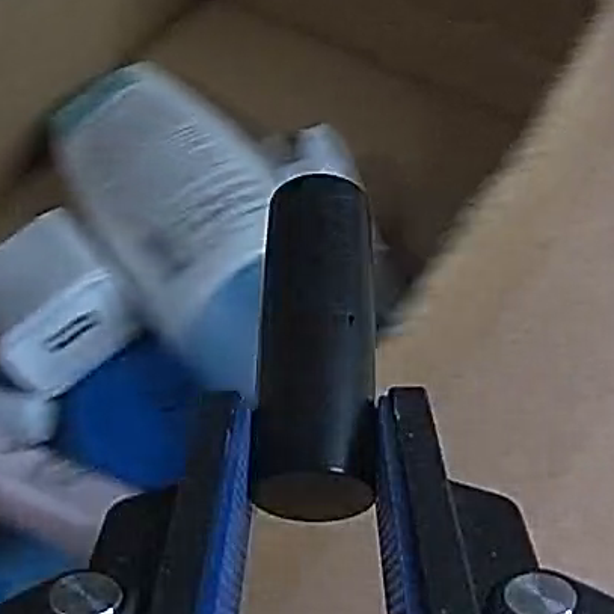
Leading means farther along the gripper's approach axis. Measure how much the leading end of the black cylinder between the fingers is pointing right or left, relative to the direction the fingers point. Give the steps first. Ends: upper (328, 175); lower (305, 520)
Axis, lower to upper (right, down, forward): (0.06, -0.77, 0.64)
Fingers: (0.00, -0.39, 0.92)
Result: 4° right
